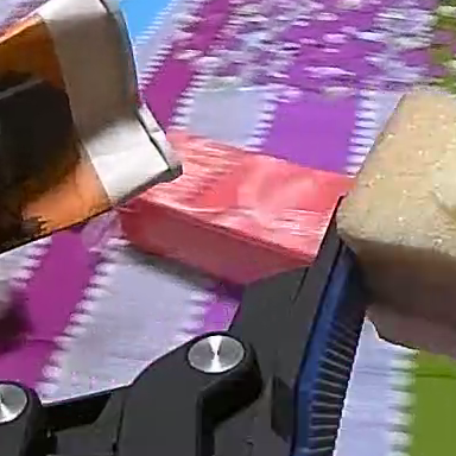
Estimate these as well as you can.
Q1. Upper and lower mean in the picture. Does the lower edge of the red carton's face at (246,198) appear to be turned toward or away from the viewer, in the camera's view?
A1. toward the viewer

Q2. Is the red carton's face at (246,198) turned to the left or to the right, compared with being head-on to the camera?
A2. to the left

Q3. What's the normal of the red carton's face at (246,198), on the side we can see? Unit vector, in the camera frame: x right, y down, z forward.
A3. [-0.20, -0.74, -0.64]

